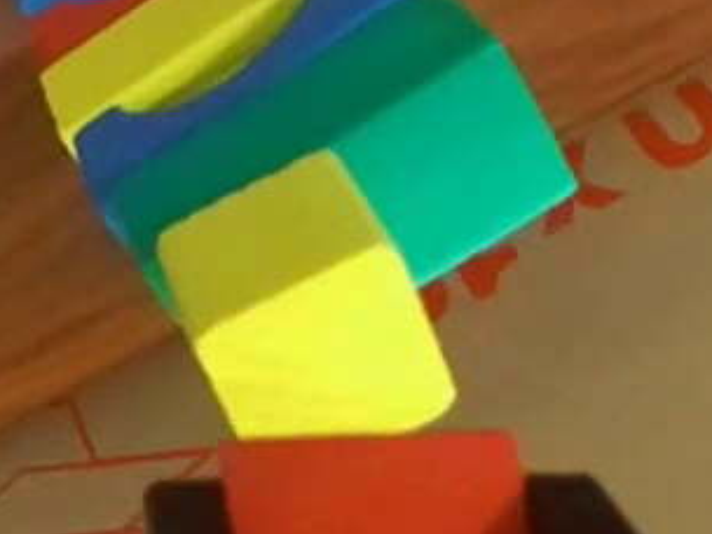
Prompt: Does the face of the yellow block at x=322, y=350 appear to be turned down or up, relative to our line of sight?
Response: Down.

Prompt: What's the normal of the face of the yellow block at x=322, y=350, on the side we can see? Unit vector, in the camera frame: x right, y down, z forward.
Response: x=0.10, y=0.42, z=-0.90

